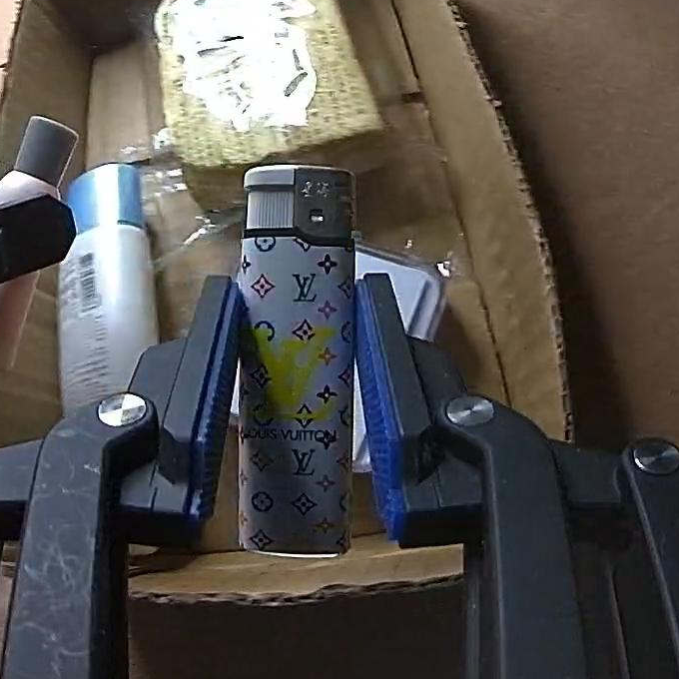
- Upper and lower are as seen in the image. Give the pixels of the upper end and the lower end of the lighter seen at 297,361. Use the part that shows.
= 301,165 and 293,555
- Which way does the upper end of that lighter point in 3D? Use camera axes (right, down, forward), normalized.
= (0.01, -1.00, -0.03)
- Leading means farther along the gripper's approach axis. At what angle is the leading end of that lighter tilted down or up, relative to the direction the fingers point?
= Up by 58°
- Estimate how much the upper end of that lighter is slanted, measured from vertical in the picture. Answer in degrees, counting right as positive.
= 1
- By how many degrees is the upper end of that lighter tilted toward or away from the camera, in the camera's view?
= Toward by 4°
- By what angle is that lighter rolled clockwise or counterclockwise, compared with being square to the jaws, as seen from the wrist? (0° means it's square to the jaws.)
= Clockwise by 1°
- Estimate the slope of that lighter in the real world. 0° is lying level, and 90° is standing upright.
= 13°
